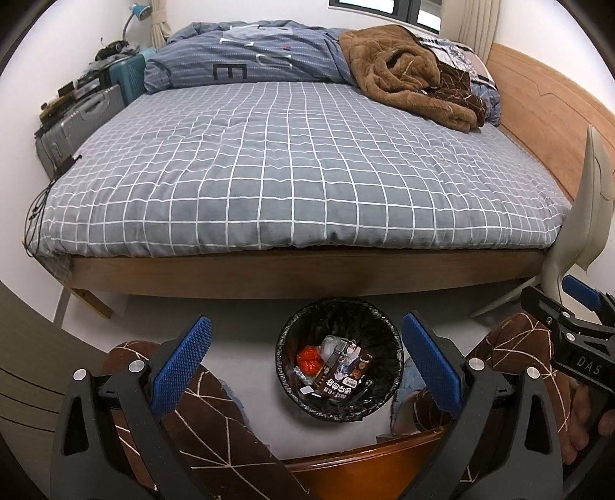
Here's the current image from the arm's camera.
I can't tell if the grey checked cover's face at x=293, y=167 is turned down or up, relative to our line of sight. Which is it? Up.
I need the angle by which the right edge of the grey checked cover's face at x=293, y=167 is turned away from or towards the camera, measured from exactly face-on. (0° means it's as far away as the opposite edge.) Away from the camera by 4 degrees.
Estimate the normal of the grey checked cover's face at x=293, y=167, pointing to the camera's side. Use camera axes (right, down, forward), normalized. x=0.08, y=-0.60, z=-0.80
